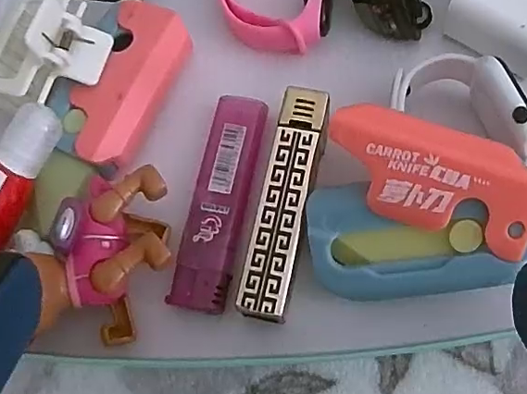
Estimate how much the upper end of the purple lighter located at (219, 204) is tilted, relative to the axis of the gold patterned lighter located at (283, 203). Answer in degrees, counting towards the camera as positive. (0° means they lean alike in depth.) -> -1
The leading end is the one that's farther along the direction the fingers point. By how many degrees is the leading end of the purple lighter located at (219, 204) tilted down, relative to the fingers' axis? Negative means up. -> -48
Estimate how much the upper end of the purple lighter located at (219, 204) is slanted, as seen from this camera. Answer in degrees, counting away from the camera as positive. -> 15
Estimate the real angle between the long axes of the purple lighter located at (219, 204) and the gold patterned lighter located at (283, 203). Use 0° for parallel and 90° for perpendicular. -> 3°.
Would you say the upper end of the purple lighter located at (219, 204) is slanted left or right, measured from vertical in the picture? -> Right.
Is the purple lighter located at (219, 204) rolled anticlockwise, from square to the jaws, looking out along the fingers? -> No.
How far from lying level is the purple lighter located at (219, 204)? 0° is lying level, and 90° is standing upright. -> 1°.
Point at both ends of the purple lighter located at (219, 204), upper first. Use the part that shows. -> (245, 97) and (193, 310)
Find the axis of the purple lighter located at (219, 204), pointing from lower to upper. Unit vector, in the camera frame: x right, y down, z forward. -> [0.21, -0.94, 0.28]
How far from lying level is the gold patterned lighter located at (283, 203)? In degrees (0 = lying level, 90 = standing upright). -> 1°.
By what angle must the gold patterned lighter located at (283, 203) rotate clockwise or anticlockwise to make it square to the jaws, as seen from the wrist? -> Turn it 18° anticlockwise.
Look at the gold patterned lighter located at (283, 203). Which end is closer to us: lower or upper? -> The lower end.
